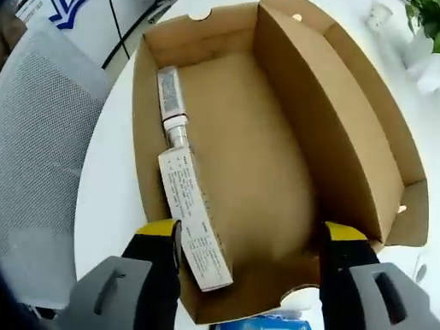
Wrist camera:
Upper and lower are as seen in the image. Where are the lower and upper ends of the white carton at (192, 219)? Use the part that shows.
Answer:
(218, 288) and (174, 147)
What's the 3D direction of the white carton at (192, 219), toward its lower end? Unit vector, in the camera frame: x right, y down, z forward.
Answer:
[0.27, 0.93, -0.23]
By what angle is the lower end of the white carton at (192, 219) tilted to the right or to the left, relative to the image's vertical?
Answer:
to the right by 18°
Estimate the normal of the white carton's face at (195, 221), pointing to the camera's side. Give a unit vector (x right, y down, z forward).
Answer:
[-0.02, -0.23, -0.97]
